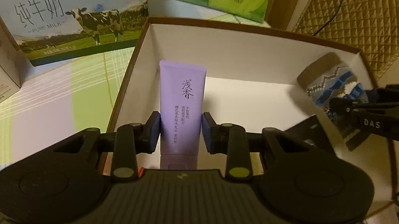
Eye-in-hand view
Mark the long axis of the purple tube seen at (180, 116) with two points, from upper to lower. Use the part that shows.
(184, 62) and (177, 170)
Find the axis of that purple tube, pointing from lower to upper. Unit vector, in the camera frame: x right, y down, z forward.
[0.06, -1.00, -0.06]
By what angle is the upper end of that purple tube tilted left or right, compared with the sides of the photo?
3 deg right
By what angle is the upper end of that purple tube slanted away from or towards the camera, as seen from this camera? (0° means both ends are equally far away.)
5 deg towards the camera
